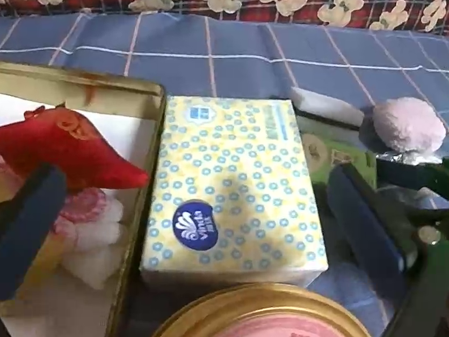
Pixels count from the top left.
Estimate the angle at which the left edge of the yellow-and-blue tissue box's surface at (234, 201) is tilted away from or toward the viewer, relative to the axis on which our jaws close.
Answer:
1° toward the viewer.
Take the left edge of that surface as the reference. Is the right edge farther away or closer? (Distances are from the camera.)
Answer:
Farther away.
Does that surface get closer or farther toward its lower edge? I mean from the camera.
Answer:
Closer.
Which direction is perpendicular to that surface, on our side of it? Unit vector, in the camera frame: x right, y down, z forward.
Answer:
(0.10, -0.59, -0.80)
